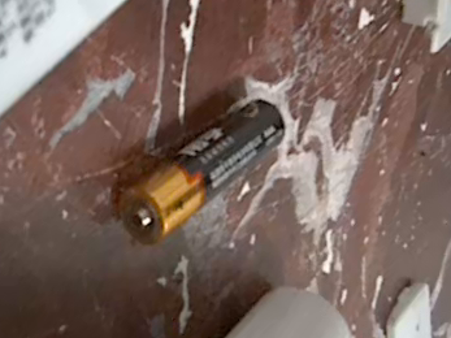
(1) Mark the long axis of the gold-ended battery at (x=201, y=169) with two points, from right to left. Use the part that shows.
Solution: (x=278, y=108) and (x=126, y=228)
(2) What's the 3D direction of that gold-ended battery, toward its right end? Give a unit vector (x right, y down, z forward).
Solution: [0.53, -0.41, 0.74]
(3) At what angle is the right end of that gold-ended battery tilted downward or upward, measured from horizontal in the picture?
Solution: upward by 38 deg
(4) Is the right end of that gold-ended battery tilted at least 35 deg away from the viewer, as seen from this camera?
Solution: yes
